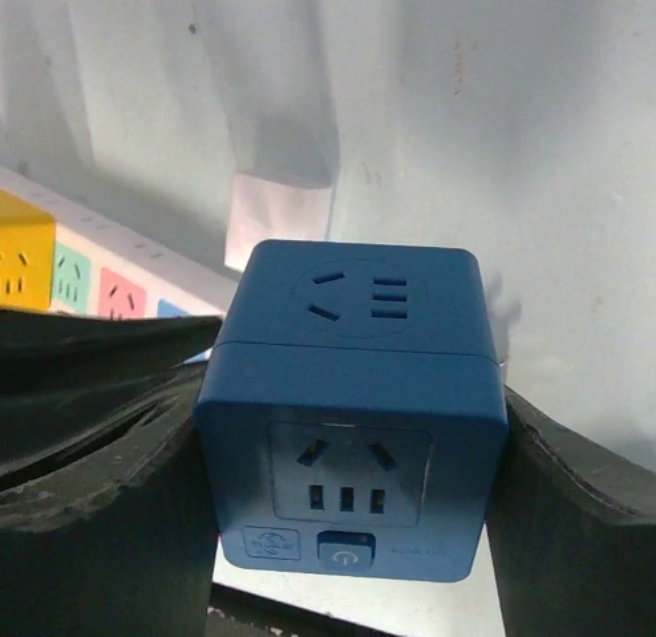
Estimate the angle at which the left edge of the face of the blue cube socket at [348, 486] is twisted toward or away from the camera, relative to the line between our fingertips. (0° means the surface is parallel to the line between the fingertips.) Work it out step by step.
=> Normal (right, down, forward): [-0.10, 0.57, -0.82]
Line between the fingertips: [1.00, -0.01, -0.06]
Result: Away by 3°.
